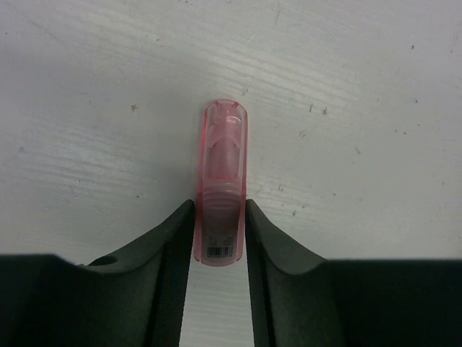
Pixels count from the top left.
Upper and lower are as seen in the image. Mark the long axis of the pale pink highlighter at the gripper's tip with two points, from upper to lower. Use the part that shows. (227, 99) and (216, 266)
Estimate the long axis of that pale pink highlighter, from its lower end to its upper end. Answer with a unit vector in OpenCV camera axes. (0.07, -1.00, -0.05)
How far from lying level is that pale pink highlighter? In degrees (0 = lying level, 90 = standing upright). 13 deg
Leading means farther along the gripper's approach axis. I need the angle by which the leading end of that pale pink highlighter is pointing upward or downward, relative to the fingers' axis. 45 deg upward
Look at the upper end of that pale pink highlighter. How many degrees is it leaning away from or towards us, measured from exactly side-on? 5 deg towards us
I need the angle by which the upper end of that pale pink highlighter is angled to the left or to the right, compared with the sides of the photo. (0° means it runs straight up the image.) 4 deg to the right
